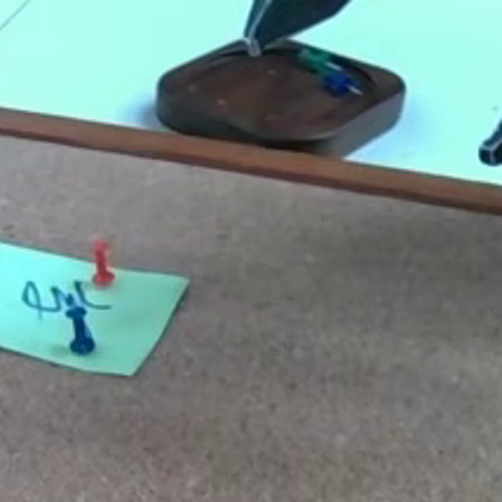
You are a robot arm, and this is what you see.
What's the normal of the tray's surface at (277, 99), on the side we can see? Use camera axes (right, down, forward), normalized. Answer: [0.11, -0.86, -0.49]
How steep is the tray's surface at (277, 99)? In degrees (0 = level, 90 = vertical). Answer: 1°
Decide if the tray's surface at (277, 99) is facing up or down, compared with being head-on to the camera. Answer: Up
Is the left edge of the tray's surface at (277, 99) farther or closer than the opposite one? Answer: Closer
